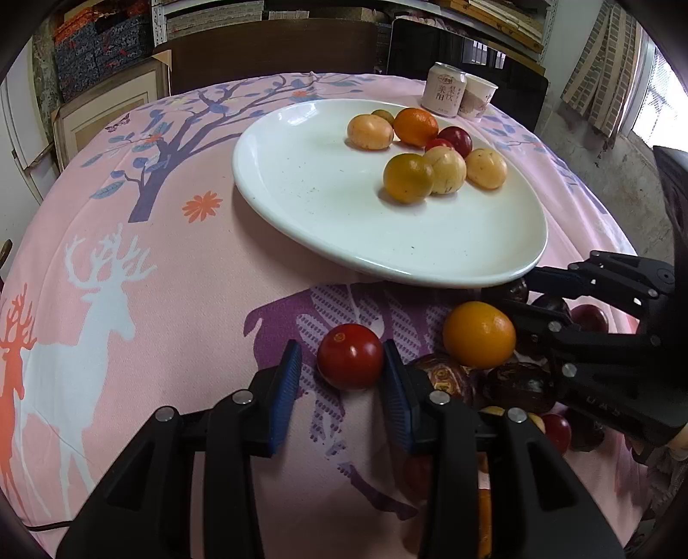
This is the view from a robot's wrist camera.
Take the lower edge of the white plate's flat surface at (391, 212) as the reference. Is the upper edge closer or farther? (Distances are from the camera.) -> farther
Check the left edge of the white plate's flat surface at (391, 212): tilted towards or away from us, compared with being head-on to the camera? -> towards us
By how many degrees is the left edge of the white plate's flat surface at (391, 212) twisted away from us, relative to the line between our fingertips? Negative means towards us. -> -5
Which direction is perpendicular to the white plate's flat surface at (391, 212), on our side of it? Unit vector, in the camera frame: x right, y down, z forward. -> x=0.11, y=-0.57, z=-0.82
